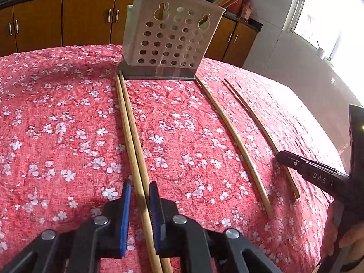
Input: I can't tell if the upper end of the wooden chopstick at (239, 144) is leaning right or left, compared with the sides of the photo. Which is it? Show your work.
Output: Ends: upper (195, 75); lower (271, 218)
Result: left
